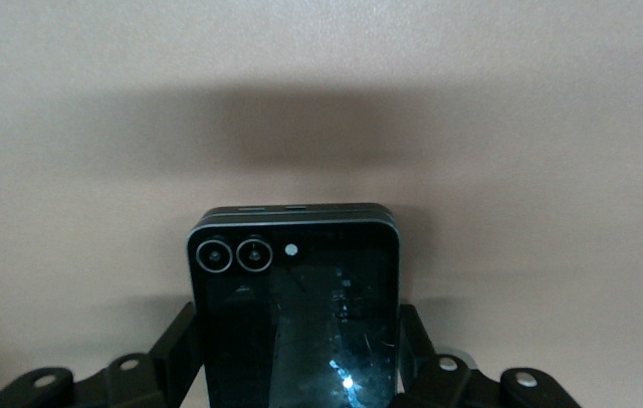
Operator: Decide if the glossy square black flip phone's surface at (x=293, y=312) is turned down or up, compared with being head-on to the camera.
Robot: down
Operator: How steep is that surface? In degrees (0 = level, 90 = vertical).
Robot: 2 degrees
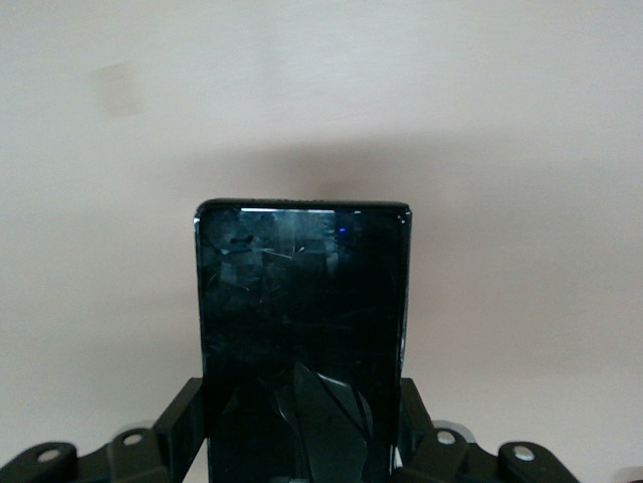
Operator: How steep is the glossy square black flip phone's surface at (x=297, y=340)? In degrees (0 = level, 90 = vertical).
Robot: 12 degrees
